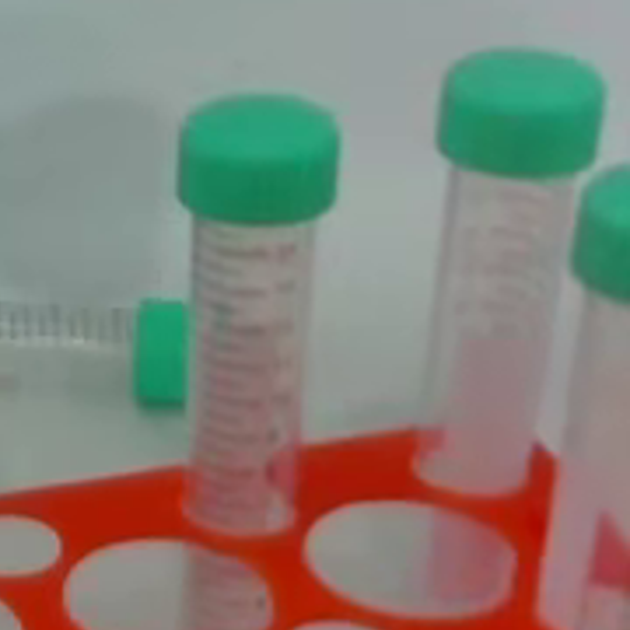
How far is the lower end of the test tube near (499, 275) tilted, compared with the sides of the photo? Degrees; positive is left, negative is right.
8

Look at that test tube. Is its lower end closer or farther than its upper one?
farther

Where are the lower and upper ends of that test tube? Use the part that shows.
(467, 495) and (532, 52)

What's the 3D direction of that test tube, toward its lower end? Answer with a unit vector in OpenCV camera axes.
(-0.07, 0.80, 0.60)

